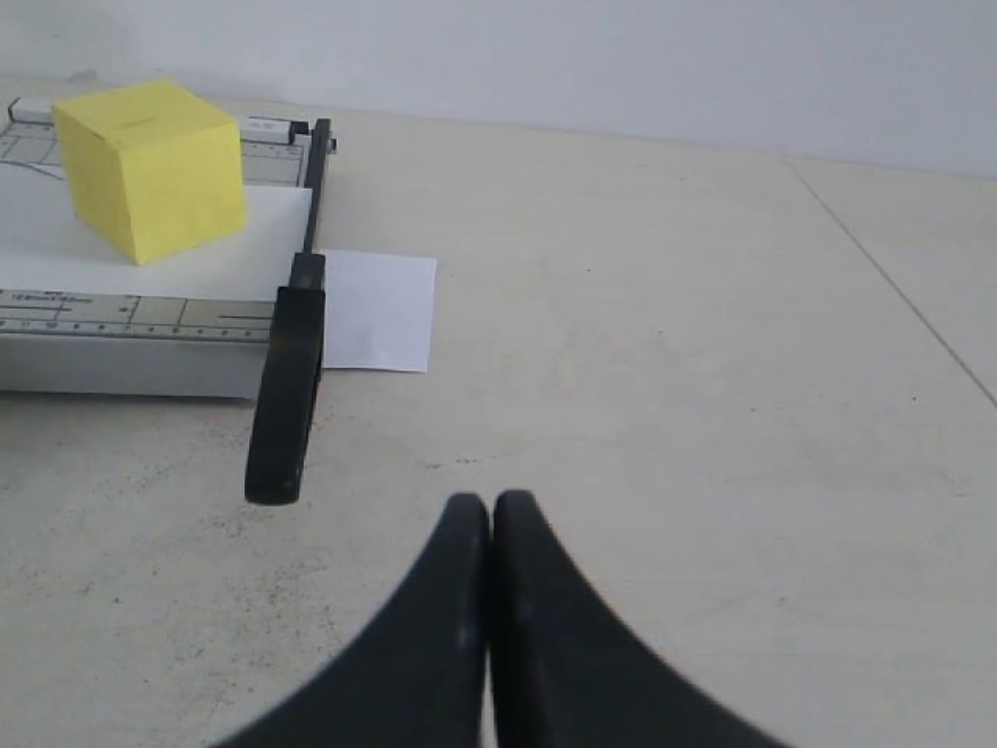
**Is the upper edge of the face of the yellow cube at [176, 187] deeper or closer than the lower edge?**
closer

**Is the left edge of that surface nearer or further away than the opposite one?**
nearer

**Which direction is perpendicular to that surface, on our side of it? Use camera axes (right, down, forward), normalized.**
[0.76, 0.50, -0.41]

